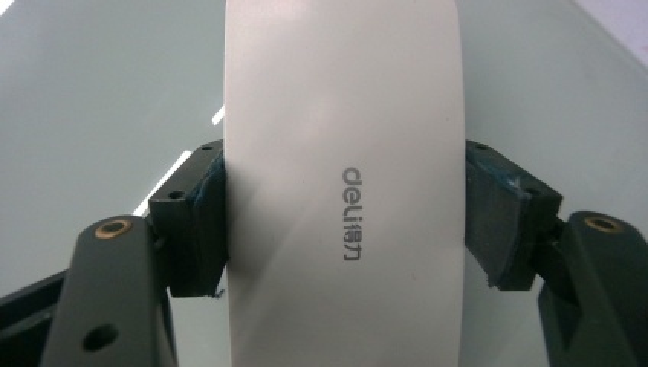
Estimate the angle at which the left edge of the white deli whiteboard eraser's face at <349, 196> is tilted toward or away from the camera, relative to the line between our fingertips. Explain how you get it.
Normal (right, down, forward): [0.05, 0.06, -1.00]
Line between the fingertips: [1.00, 0.00, 0.00]
Result: 3 degrees toward

